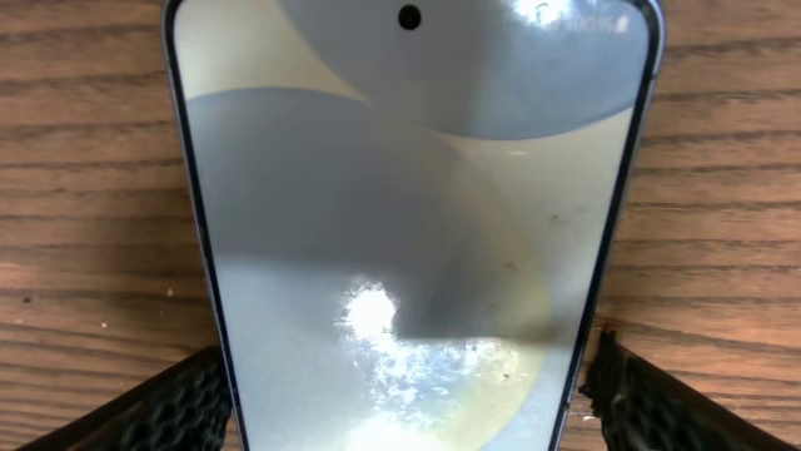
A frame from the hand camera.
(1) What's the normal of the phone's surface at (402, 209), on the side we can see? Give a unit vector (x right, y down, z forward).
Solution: [-0.02, 0.39, -0.92]
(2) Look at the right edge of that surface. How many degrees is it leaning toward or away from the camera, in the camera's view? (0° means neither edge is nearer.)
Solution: 1 degree toward
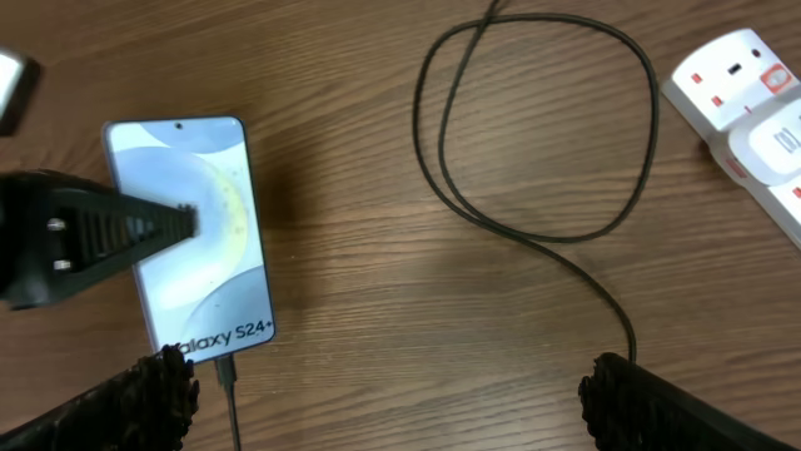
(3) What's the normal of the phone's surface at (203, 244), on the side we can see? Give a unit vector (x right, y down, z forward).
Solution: [0.37, 0.14, -0.92]
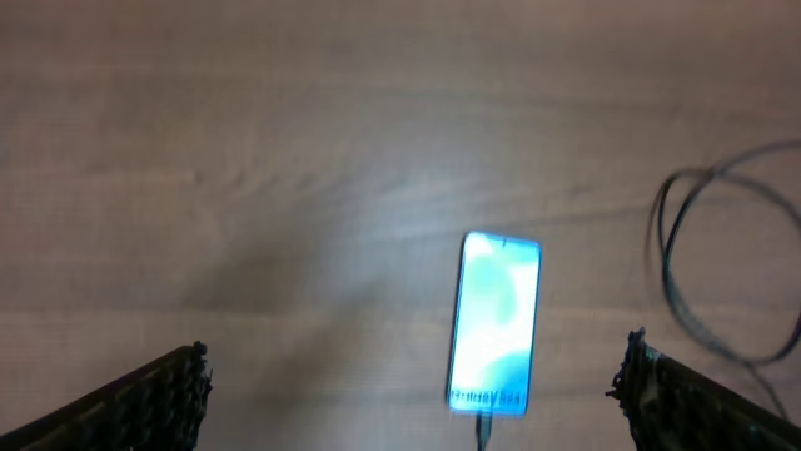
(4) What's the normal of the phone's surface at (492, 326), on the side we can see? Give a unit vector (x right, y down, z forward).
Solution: [0.12, -0.10, -0.99]
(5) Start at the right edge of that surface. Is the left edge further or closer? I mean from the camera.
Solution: closer
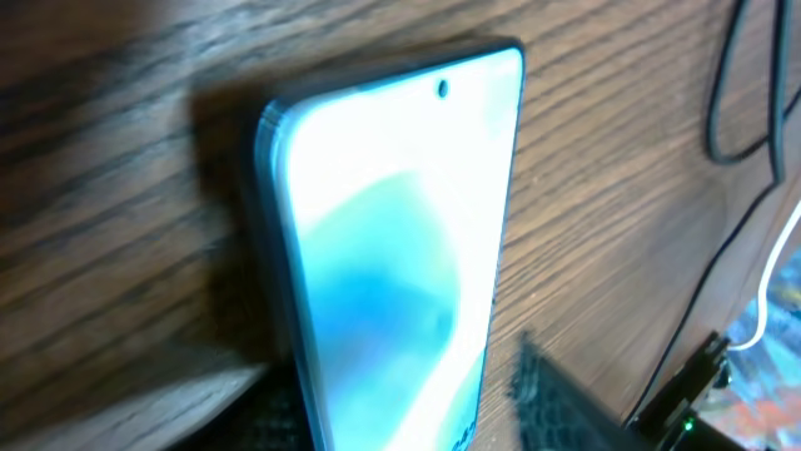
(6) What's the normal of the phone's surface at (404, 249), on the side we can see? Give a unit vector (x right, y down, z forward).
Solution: [0.67, 0.38, -0.64]
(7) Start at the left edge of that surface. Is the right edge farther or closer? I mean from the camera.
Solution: farther
